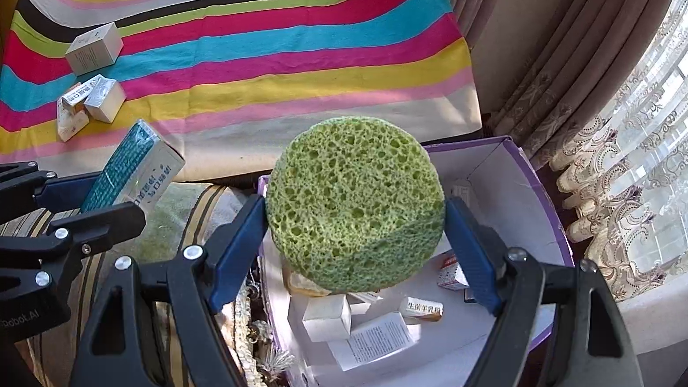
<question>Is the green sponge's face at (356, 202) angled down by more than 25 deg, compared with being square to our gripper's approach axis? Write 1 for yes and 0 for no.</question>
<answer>0</answer>
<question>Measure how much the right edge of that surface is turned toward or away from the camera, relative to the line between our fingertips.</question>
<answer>2 deg away.</answer>
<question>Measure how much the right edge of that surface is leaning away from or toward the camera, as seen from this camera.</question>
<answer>2 deg away.</answer>
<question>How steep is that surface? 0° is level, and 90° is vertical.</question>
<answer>18 deg.</answer>
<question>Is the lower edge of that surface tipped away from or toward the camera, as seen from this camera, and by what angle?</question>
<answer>5 deg toward.</answer>
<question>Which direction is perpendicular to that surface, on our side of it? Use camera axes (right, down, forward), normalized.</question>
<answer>[0.00, -0.12, -0.99]</answer>
